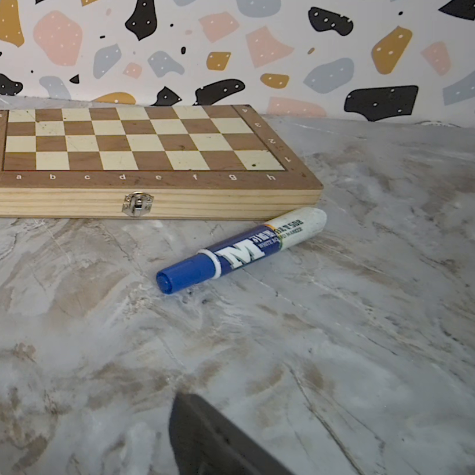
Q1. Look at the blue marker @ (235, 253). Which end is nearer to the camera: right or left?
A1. Left.

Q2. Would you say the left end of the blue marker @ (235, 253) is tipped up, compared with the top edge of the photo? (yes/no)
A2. No.

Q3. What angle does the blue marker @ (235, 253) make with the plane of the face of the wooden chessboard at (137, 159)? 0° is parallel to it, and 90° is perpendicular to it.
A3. 2 degrees.

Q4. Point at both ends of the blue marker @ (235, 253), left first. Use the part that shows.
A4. (159, 286) and (325, 214)

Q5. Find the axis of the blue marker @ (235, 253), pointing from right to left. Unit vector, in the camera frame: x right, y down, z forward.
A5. x=-0.67, y=0.34, z=-0.66

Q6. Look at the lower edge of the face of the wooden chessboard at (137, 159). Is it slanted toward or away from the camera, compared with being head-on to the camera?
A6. Toward.

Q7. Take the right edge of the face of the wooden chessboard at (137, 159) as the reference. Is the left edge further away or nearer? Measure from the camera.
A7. Nearer.

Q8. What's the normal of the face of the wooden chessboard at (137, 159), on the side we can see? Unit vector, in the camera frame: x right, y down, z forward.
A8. x=0.30, y=-0.73, z=-0.62

